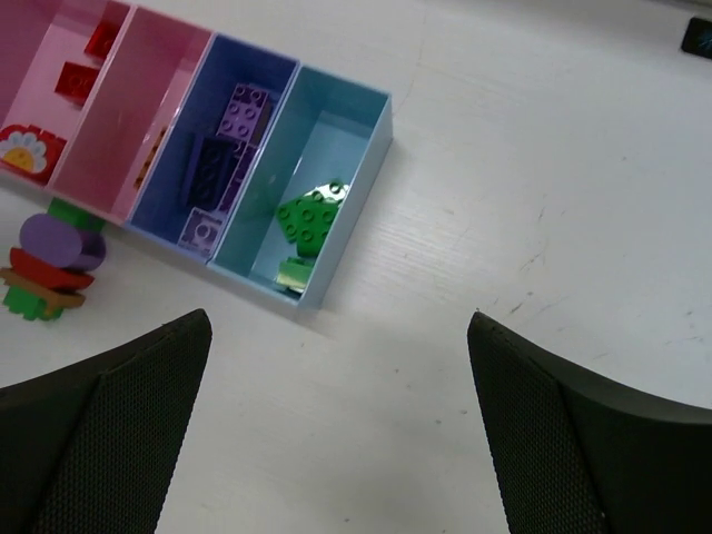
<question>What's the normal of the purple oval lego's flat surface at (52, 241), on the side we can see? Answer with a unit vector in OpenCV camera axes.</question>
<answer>(-0.11, -0.12, -0.99)</answer>
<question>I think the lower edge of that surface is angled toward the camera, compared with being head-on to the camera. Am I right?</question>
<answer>yes</answer>
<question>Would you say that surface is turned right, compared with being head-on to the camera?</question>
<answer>no</answer>
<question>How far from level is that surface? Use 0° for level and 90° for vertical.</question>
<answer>0°</answer>
